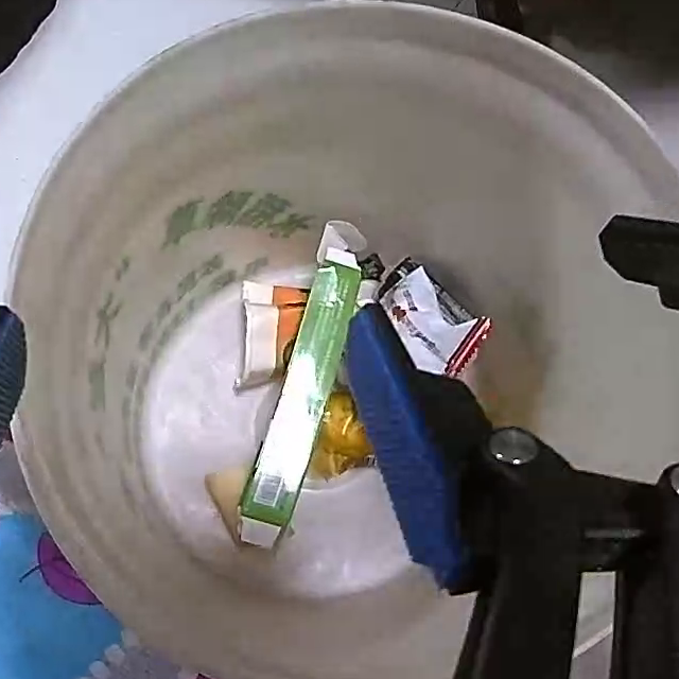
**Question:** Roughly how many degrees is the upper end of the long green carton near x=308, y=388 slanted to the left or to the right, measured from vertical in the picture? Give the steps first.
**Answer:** Ends: upper x=348, y=222; lower x=259, y=550
Result: To the right by 15°

